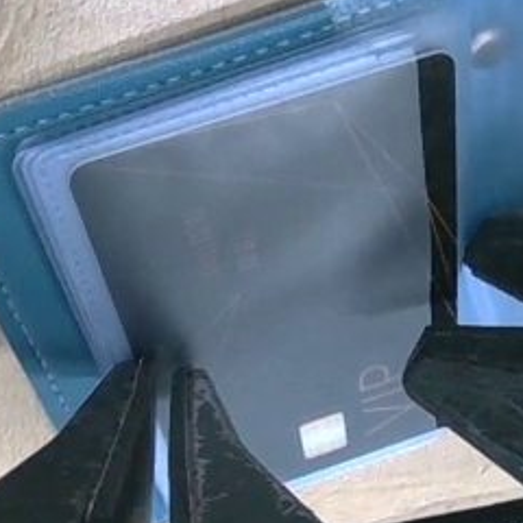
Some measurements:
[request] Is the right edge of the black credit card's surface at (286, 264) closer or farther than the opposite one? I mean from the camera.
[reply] farther
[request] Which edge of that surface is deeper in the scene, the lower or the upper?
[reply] lower
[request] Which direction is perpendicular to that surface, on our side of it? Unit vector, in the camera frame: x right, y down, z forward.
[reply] [0.28, 0.60, -0.74]
